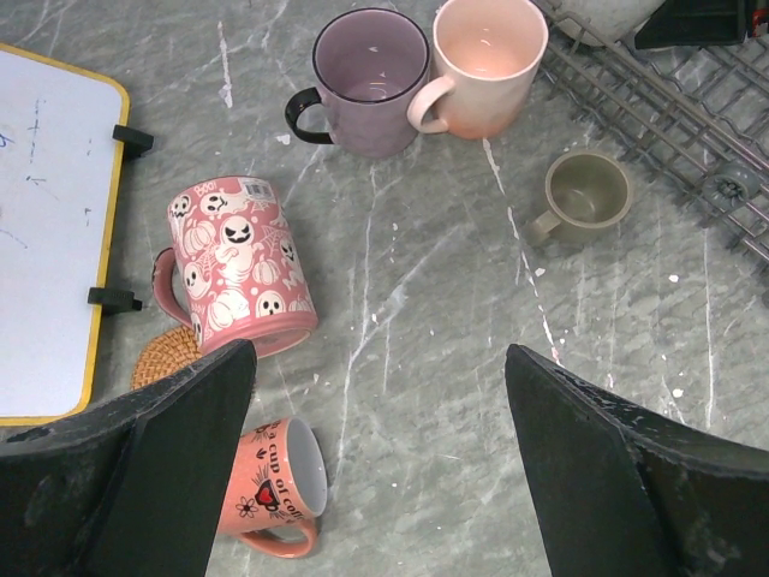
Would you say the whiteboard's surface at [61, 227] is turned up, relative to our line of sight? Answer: yes
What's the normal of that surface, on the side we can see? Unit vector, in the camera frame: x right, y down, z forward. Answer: (0.54, -0.24, -0.80)
